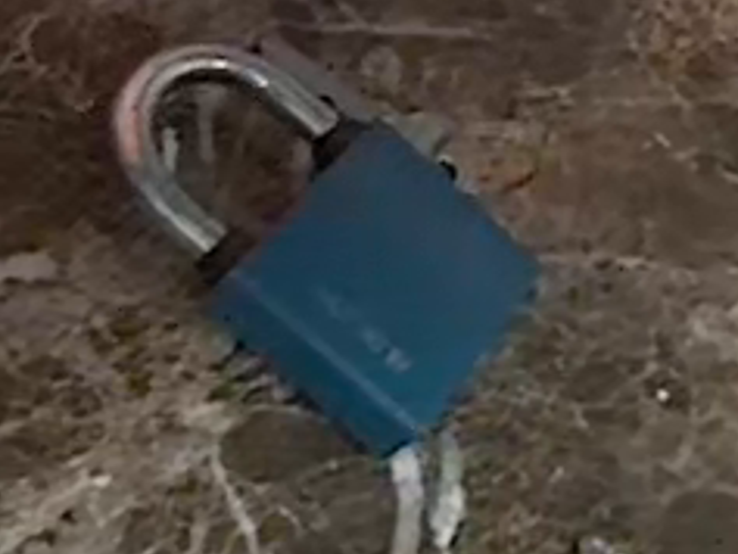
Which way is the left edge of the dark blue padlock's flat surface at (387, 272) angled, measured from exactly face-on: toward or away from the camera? Toward the camera.
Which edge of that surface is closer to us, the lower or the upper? The lower edge.
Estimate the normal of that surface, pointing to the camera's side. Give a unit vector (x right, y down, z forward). x=0.45, y=-0.41, z=-0.79
